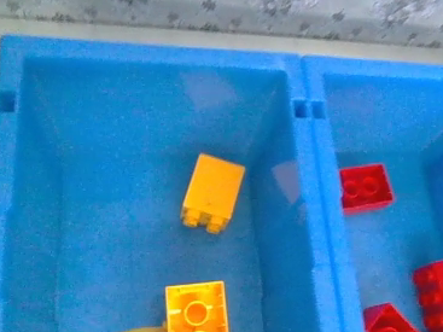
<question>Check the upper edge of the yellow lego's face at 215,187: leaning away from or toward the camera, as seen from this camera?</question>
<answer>Away</answer>
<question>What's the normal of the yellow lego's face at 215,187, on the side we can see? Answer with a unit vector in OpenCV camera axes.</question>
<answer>x=0.11, y=-0.36, z=-0.93</answer>
